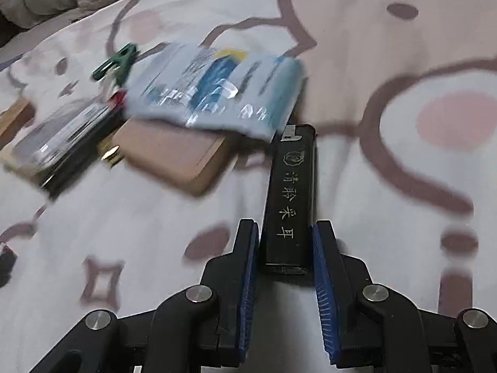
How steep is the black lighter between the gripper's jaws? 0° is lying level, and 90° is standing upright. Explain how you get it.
Ends: lower (284, 274); upper (296, 124)
Axis, upper to lower (right, down, forward): [-0.15, 0.77, -0.62]
Up: [-0.32, -0.57, -0.76]
Result: 4 degrees
